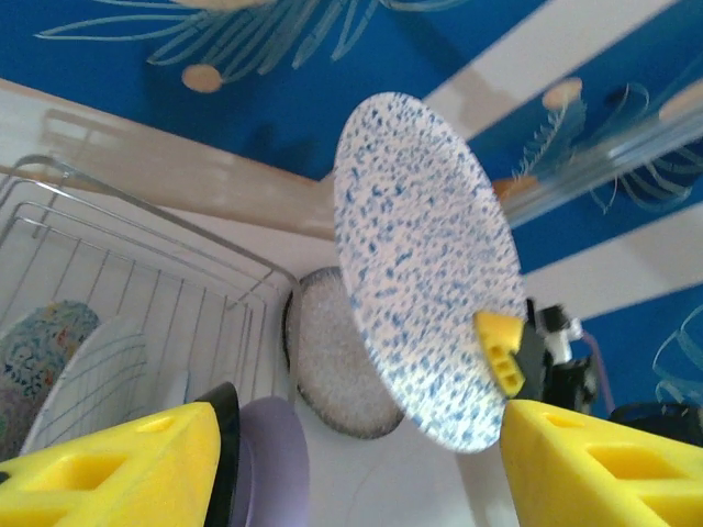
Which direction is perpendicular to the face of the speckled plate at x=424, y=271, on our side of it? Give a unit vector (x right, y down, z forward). x=0.75, y=-0.24, z=-0.62
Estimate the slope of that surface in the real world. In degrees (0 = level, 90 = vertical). 10 degrees.
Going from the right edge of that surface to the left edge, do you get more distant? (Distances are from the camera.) No.
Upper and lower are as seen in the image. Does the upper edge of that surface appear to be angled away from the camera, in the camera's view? Yes.
